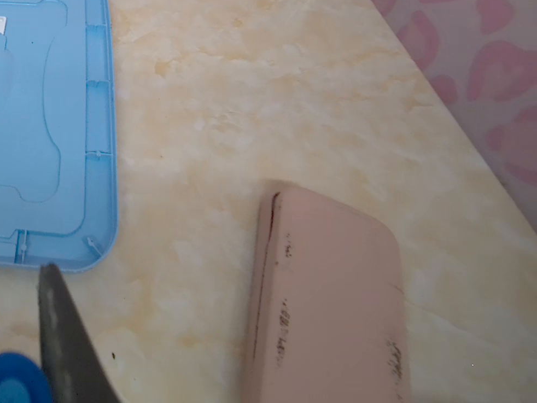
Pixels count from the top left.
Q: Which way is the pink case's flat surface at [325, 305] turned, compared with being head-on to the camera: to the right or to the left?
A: Right
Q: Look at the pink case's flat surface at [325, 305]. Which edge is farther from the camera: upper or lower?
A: Upper
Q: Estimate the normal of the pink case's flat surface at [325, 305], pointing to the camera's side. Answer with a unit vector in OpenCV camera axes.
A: x=0.43, y=-0.43, z=-0.79
